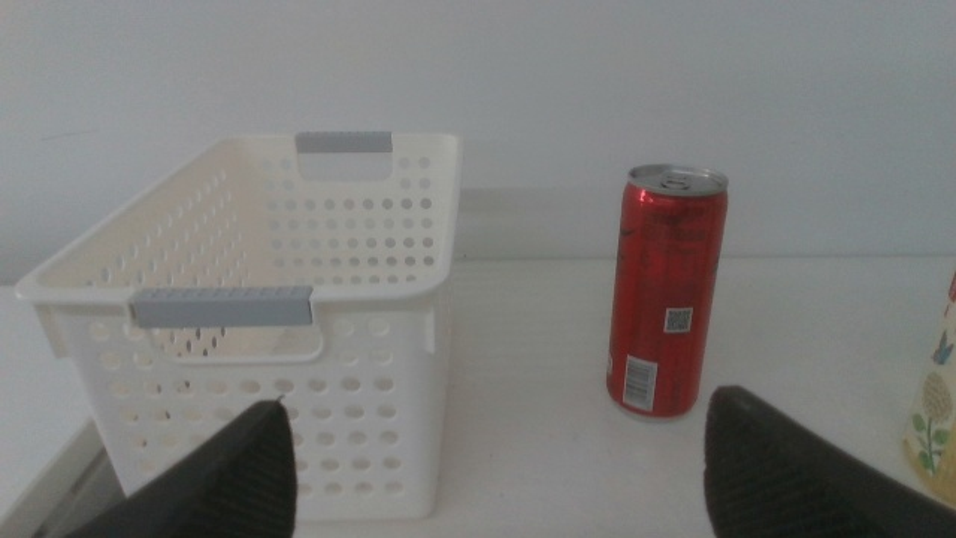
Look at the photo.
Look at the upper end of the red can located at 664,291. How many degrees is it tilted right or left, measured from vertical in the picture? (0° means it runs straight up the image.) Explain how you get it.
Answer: Ends: upper 673,165; lower 655,418
Result: 4 degrees right
